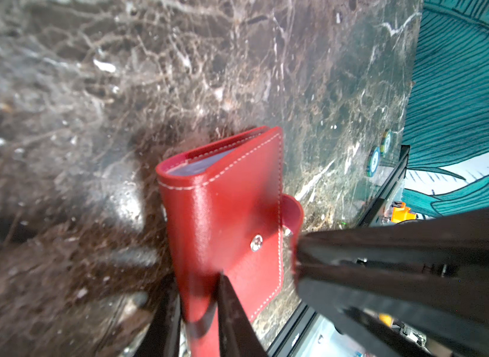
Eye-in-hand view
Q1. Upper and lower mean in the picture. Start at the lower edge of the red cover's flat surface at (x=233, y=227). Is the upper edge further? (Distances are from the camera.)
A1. No.

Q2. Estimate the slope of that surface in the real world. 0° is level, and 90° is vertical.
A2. 3°.

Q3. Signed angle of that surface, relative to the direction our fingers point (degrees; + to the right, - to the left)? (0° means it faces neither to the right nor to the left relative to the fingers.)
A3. 39

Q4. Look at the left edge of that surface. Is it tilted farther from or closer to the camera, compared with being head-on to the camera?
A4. Closer to the camera.

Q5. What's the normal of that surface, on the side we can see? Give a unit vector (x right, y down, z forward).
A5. (0.78, 0.22, -0.58)

